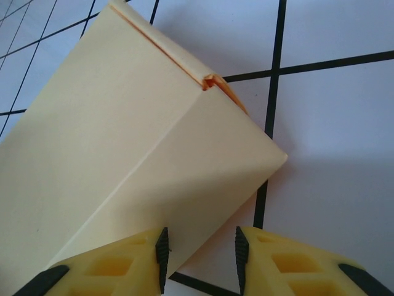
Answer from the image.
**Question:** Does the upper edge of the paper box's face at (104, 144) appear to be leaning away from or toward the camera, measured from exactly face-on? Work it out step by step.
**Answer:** Normal (right, down, forward): (-0.50, -0.31, -0.81)
Result: Away from the camera

